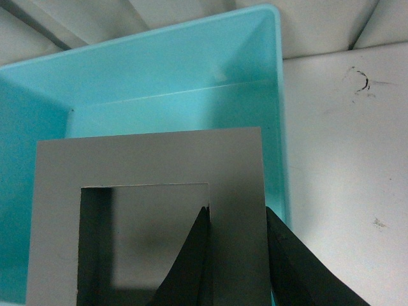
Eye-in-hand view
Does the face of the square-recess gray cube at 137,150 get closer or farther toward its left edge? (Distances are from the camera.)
farther
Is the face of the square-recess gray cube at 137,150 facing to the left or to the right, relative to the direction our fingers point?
left
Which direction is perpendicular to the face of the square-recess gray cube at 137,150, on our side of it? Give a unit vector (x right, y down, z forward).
[-0.11, -0.15, -0.98]
